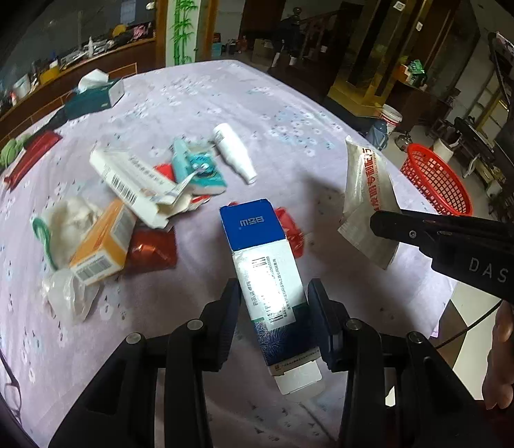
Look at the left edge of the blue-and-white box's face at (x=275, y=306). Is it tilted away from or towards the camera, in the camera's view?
towards the camera

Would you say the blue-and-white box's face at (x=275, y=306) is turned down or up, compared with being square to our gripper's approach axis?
up

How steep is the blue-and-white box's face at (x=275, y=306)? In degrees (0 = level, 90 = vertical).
16°

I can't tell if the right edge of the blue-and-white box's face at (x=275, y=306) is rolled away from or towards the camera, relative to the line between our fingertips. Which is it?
away from the camera

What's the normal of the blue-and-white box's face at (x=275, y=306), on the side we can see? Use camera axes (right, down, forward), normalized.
x=0.15, y=-0.29, z=-0.94

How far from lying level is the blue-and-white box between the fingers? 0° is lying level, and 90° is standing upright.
14°

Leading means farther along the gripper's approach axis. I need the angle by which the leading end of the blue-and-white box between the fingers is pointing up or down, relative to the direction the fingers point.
up by 60°

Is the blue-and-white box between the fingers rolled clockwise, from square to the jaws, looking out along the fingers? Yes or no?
no

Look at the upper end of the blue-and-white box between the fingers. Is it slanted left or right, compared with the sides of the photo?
left

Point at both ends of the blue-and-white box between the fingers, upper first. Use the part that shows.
(x=249, y=198) and (x=300, y=389)

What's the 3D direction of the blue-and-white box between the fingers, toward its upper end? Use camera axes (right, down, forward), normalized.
x=-0.23, y=-0.93, z=0.28

